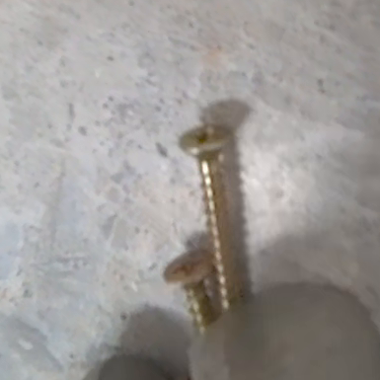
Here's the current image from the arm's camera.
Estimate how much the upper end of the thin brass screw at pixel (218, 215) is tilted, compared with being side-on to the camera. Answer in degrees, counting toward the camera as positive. 25
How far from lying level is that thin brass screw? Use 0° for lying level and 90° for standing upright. 1 degree
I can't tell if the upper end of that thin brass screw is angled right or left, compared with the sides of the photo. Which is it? left
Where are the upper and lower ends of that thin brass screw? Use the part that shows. (205, 124) and (232, 311)
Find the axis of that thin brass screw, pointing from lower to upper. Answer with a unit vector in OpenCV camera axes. [-0.17, -0.91, -0.37]
